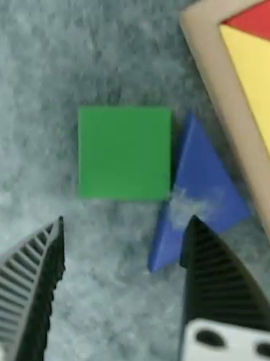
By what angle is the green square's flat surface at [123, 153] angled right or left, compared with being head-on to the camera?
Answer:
Right by 3°
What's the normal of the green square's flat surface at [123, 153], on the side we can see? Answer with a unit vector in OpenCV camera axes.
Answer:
(0.08, 0.16, -0.98)
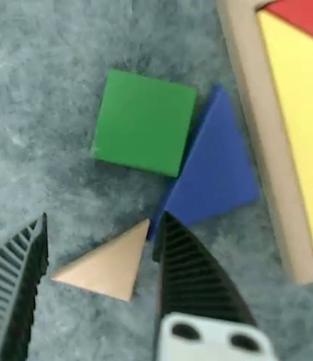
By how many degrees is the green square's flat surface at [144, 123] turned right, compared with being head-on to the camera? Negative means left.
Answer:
9
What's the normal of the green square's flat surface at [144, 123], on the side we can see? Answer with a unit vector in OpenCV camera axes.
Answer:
(0.19, 0.05, -0.98)
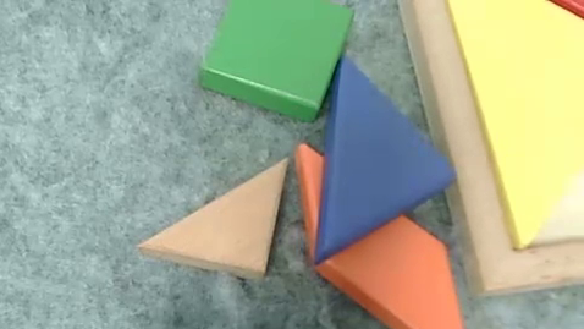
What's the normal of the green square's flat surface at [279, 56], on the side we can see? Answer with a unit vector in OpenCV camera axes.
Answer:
(0.14, -0.45, -0.88)
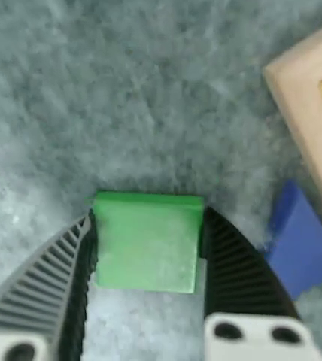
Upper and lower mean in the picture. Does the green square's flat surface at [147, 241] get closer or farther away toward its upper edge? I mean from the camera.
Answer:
Closer
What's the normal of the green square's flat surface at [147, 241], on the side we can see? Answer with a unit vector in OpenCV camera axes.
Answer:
(0.02, 0.41, -0.91)
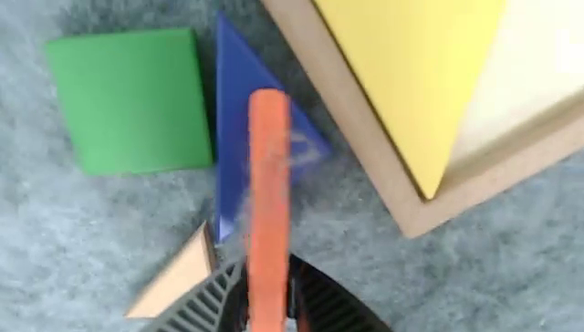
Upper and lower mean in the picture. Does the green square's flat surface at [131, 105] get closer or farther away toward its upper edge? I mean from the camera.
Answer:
Closer
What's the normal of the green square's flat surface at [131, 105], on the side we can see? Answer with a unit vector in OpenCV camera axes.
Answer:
(0.08, 0.34, -0.94)
